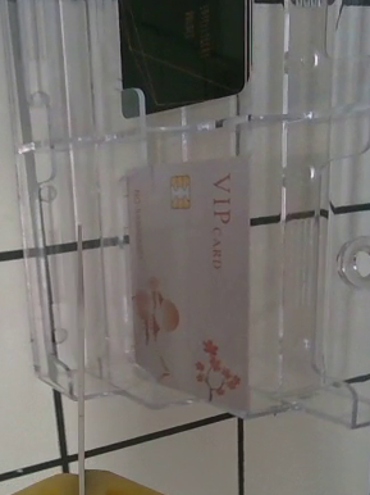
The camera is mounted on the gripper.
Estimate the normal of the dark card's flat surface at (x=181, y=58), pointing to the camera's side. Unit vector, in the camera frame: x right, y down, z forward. (-0.65, 0.11, -0.75)
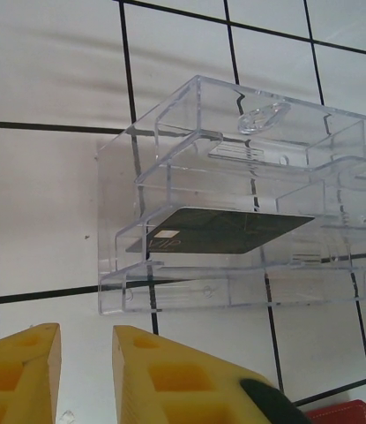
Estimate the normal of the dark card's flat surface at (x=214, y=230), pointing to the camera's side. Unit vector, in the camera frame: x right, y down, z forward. (0.23, 0.89, -0.39)
